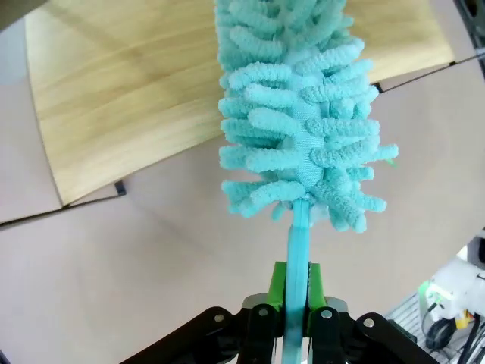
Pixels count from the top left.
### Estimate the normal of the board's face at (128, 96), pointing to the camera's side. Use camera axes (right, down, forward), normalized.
x=0.28, y=0.12, z=-0.95

